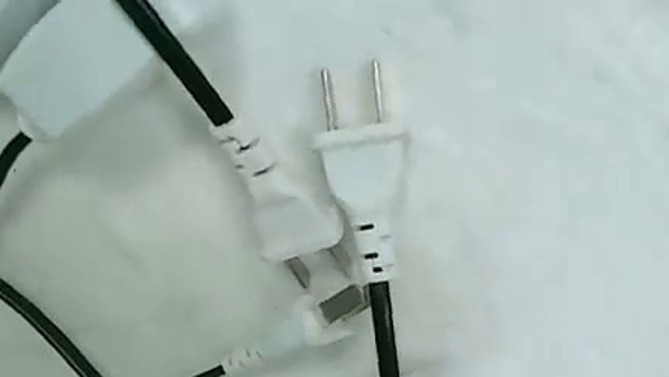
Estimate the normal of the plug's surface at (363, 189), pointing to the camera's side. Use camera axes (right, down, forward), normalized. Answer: x=-0.16, y=0.20, z=-0.97
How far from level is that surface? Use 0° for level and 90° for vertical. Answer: 2 degrees
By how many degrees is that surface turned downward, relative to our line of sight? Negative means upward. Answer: 12
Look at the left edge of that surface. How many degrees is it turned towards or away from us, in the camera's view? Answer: away by 7 degrees
